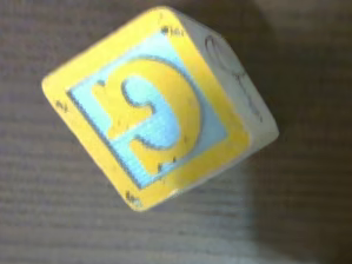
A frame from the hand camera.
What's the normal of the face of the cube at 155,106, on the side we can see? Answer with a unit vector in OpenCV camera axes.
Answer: (-0.40, 0.06, -0.91)
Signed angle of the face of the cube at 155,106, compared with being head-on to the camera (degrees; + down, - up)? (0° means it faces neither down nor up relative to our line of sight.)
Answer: 1
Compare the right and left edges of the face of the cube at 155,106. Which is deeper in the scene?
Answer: left
